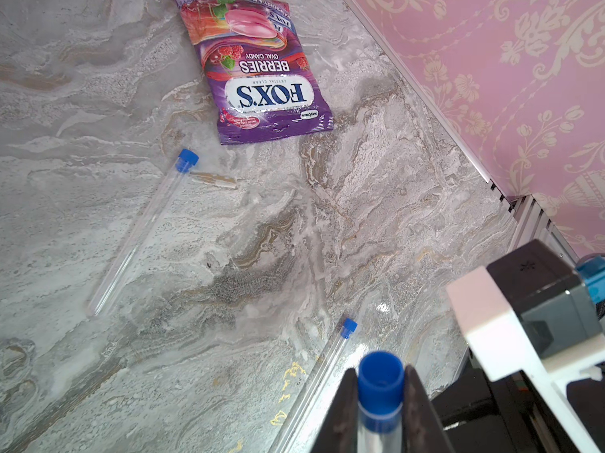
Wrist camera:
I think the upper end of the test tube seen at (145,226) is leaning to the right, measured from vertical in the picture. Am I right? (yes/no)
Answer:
yes
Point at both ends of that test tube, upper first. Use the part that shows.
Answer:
(189,150) and (91,316)
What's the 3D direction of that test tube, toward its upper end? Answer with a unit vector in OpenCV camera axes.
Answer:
[0.38, -0.90, 0.21]
